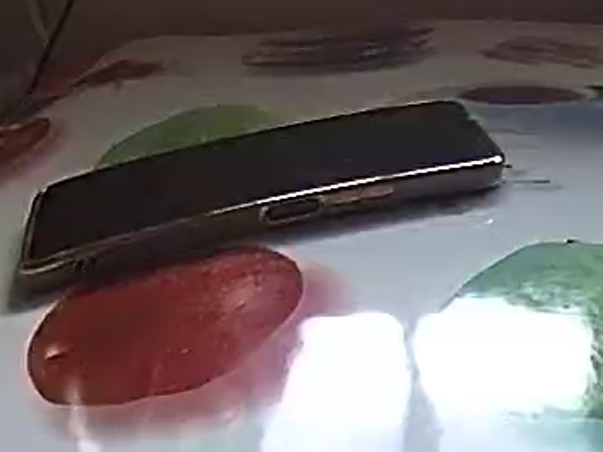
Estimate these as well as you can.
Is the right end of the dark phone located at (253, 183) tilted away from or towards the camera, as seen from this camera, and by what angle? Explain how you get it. Ends: right (504, 139); left (9, 253)
Axis, left to right (right, down, forward): [0.98, -0.17, 0.09]
Result: 3° away
